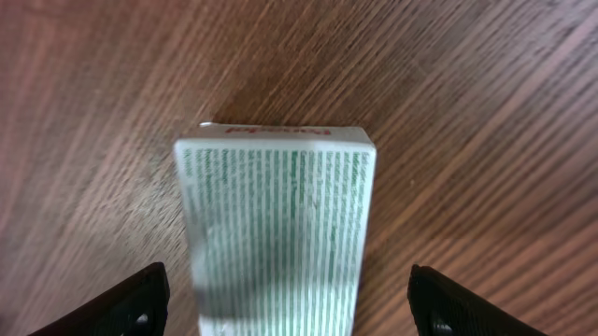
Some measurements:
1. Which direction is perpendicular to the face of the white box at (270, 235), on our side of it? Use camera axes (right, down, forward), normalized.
[0.03, 0.37, -0.93]
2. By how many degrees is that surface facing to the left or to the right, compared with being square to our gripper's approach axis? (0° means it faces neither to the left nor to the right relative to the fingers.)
To the right by 2°.
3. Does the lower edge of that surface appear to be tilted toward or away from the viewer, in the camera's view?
Away from the viewer.
